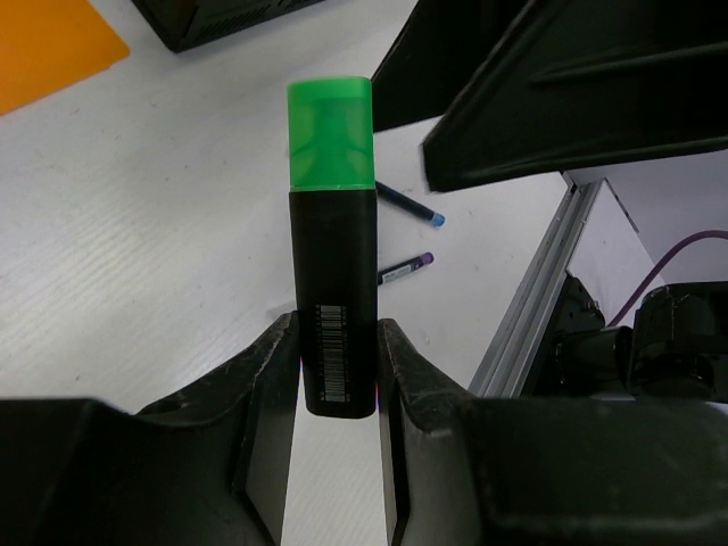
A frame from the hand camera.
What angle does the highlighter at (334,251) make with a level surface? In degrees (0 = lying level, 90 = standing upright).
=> 21°.
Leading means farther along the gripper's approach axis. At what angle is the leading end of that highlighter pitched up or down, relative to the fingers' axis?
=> Up by 49°.
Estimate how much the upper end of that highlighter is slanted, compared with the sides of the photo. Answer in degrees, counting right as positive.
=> -1
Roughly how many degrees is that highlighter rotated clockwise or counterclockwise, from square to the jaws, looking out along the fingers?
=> Counterclockwise by 1°.
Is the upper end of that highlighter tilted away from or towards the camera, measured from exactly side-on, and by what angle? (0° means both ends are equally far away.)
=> Towards the camera by 7°.
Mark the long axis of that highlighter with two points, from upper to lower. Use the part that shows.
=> (331,78) and (337,419)
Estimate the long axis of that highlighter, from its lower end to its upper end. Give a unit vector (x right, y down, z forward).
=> (0.00, -0.99, -0.16)
